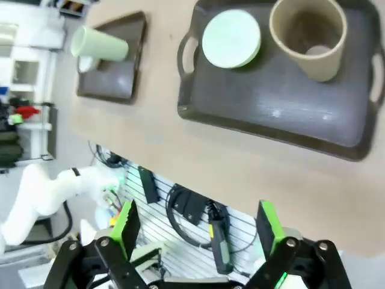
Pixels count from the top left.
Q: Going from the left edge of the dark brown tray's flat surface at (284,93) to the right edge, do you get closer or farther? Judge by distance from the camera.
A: Closer.
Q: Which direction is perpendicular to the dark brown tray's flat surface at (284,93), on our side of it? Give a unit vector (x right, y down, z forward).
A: (-0.60, 0.04, -0.80)
